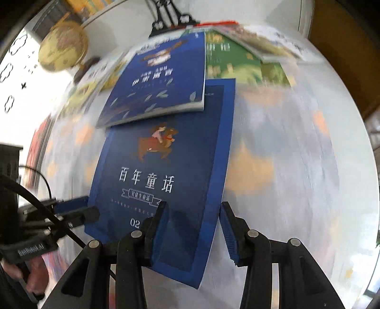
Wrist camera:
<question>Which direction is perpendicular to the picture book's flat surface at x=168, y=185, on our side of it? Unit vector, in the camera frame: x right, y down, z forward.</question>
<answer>(-0.28, -0.36, -0.89)</answer>
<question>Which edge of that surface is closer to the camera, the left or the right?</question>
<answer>right</answer>
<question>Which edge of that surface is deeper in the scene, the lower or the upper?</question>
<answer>upper</answer>
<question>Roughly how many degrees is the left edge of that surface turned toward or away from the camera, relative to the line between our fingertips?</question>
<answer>16° away</answer>
